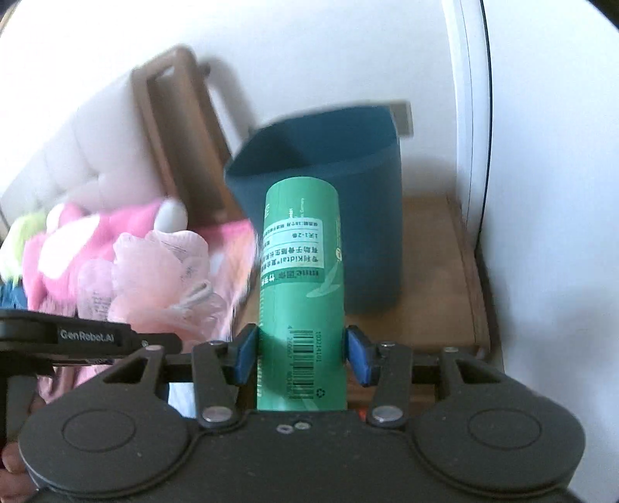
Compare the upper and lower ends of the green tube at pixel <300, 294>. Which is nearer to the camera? lower
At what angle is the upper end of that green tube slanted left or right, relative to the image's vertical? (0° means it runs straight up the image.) 0°
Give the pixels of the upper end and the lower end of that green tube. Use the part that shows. <301, 176> and <300, 411>
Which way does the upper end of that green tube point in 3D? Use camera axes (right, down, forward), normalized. x=0.00, y=-0.93, z=0.37
